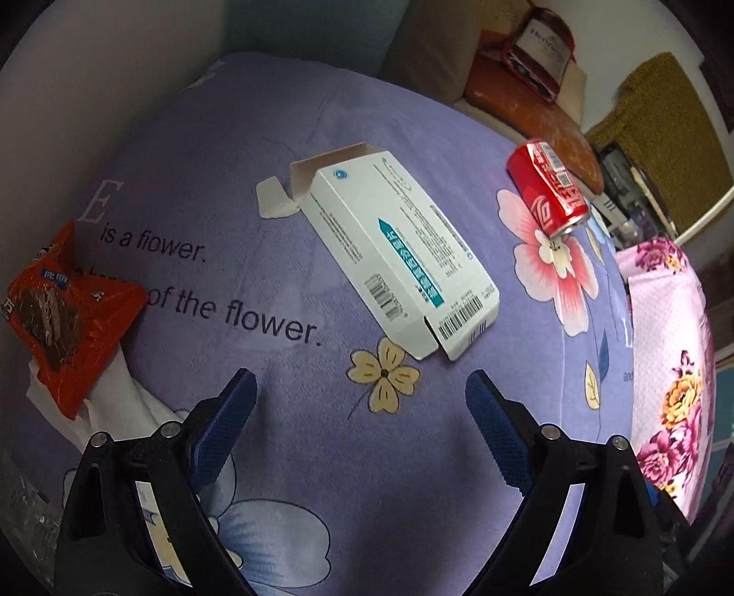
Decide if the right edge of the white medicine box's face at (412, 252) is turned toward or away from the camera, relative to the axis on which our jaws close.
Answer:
Away
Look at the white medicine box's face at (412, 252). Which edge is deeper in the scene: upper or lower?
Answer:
Upper
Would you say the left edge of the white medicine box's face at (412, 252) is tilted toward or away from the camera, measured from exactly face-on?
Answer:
Toward
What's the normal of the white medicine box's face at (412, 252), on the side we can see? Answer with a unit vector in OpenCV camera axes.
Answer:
x=0.31, y=-0.30, z=-0.90
